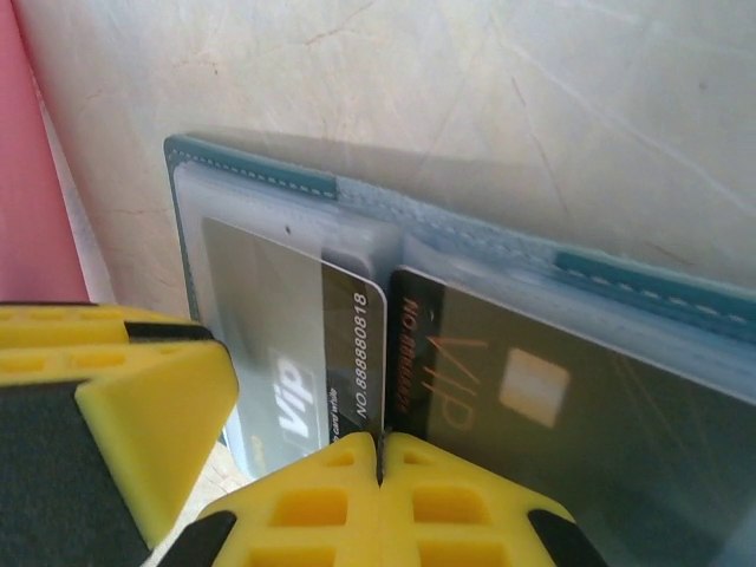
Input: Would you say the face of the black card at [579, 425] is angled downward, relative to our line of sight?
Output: yes
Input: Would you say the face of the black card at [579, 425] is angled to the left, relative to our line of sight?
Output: yes
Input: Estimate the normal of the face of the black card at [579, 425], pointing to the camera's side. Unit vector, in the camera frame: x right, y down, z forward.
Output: x=-0.55, y=0.36, z=-0.76
